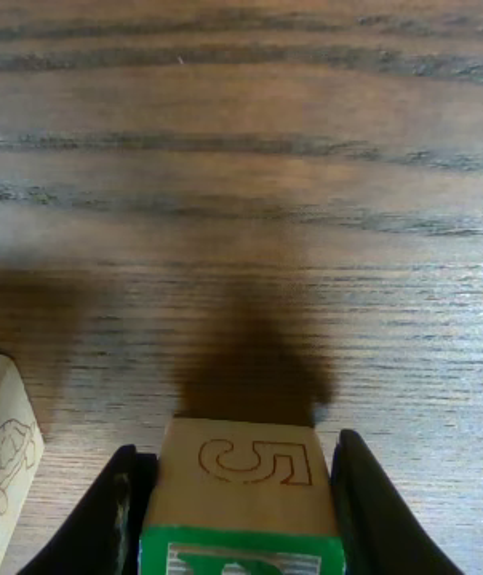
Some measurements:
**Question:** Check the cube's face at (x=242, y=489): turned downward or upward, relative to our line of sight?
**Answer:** Up.

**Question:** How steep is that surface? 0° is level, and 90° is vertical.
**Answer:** 74 deg.

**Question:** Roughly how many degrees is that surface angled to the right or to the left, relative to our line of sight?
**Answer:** Right by 7 deg.

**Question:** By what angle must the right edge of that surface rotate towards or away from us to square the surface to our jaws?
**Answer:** Turn it towards us by 3 deg.

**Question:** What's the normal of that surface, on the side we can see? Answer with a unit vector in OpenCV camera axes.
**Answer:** [0.07, -0.93, -0.37]

